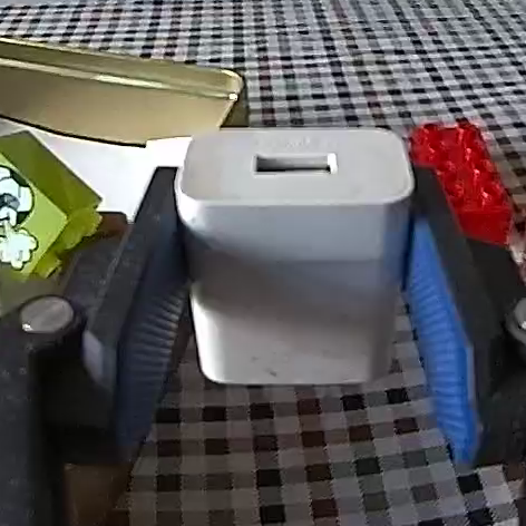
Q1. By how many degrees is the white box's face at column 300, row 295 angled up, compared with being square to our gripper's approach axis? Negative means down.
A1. -9

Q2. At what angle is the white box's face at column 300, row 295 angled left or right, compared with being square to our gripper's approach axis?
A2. 2° left

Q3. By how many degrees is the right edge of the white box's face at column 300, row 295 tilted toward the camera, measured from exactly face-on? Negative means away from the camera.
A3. 1

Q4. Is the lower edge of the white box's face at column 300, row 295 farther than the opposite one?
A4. yes

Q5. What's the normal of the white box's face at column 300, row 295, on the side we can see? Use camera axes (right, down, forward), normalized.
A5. (-0.05, 0.71, -0.70)

